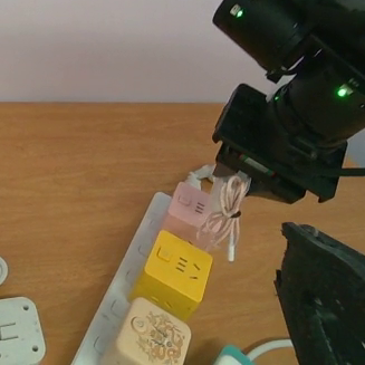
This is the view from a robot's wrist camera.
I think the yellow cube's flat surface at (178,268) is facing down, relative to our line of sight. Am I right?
nope
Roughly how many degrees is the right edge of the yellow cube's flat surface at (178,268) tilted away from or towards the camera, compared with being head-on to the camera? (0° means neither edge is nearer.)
away by 25 deg
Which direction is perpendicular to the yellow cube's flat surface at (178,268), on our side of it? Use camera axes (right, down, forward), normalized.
[0.36, -0.65, -0.67]
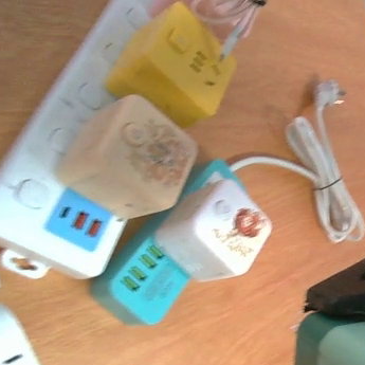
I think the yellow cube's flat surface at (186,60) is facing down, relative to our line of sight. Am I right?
nope
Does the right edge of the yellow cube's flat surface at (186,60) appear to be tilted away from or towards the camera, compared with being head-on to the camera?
away
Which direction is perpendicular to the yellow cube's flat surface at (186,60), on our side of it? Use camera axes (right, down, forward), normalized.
[0.57, -0.18, -0.80]
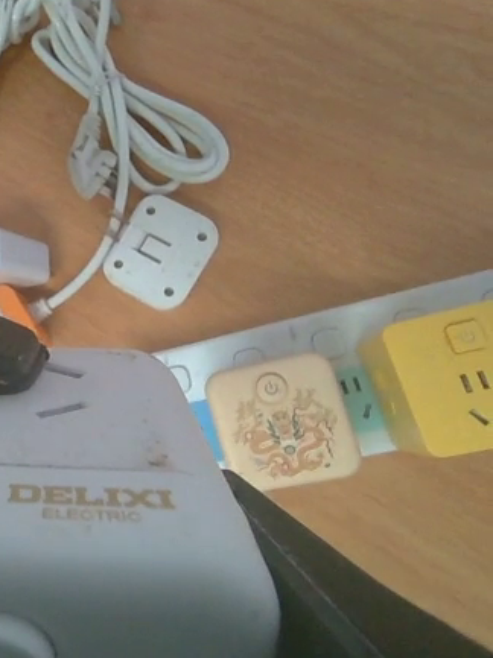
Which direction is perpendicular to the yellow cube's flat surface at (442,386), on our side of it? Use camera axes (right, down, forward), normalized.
[0.02, -0.12, -0.99]
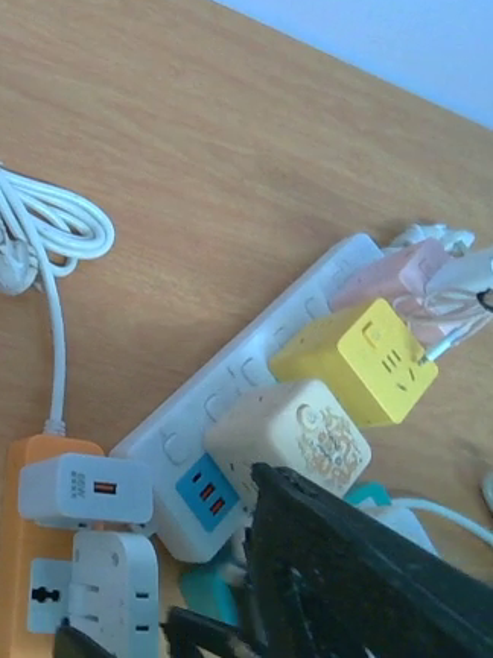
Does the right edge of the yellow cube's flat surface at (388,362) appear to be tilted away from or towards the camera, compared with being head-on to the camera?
away
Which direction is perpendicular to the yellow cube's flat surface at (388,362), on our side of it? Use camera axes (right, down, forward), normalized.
[0.63, -0.26, -0.73]
